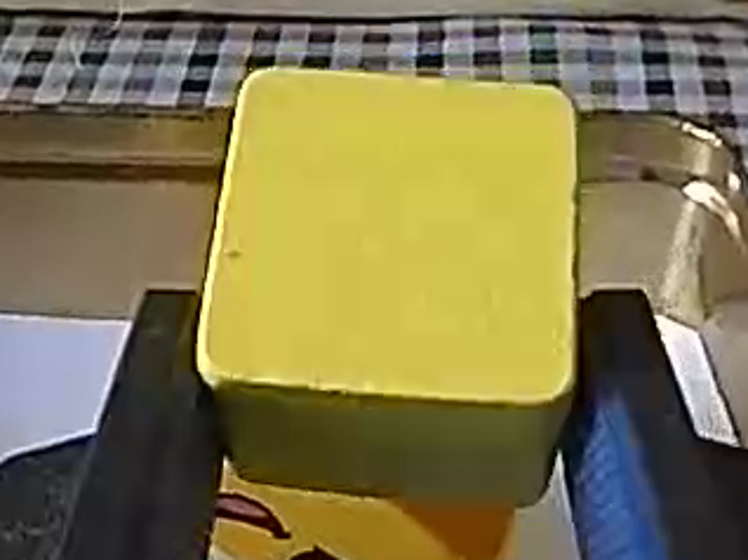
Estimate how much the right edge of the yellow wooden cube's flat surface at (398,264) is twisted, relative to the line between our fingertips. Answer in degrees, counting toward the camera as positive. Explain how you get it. Normal (right, down, forward): (-0.04, -0.41, -0.91)
Line between the fingertips: (1.00, 0.00, 0.00)
Result: 2
